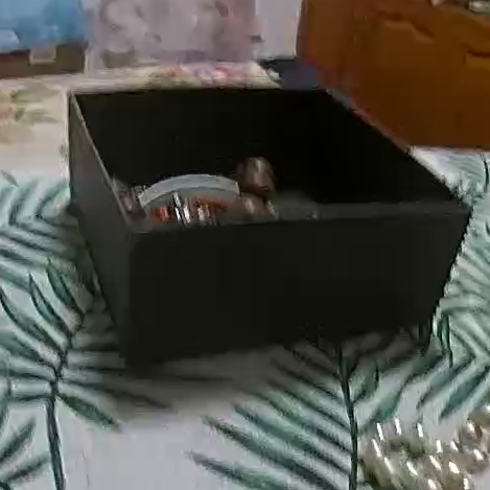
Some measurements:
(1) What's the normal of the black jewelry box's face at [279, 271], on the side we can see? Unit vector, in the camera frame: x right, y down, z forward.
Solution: (0.35, 0.55, -0.76)
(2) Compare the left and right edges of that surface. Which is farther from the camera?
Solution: right
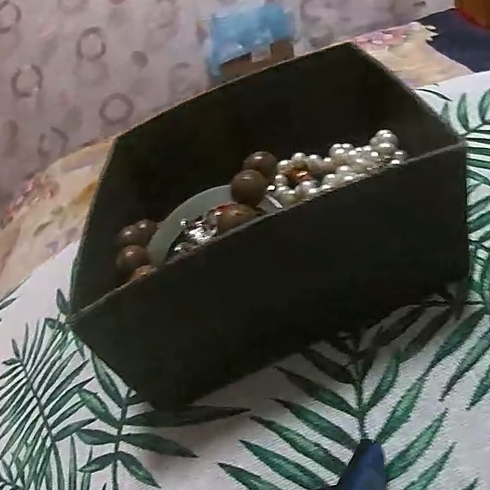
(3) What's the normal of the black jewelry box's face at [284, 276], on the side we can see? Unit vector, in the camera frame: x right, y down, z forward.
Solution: (0.14, 0.59, -0.79)
